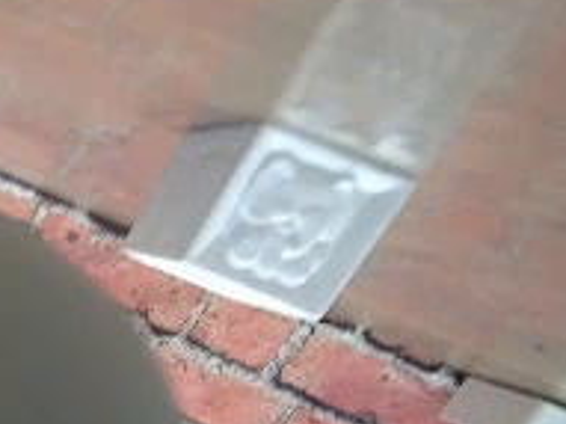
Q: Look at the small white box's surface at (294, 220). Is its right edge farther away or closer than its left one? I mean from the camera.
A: farther away
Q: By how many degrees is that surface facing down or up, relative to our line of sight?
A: down by 8 degrees
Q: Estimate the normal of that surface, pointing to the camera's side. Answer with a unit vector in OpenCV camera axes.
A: [0.44, 0.11, -0.89]
